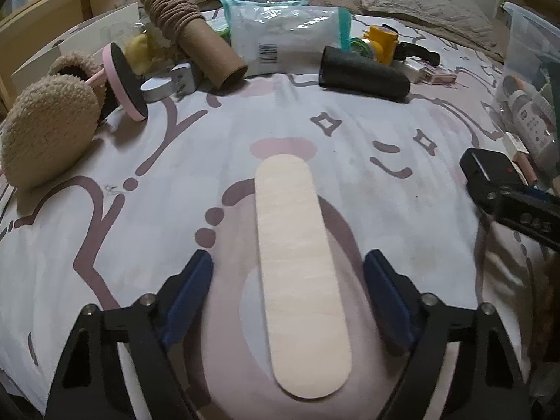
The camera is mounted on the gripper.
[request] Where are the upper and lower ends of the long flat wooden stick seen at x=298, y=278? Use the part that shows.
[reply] x=278, y=154 and x=318, y=398
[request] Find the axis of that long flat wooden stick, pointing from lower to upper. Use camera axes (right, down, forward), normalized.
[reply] [-0.12, -0.86, 0.50]
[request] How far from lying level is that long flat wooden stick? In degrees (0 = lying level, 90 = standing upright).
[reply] 2 degrees
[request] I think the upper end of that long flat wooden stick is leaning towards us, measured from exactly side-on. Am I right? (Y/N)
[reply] N
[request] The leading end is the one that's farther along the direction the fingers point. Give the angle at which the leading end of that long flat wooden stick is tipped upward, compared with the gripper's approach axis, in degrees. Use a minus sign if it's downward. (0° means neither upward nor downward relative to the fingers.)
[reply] 40
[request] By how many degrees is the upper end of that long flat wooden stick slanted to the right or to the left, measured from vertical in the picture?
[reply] To the left by 9 degrees
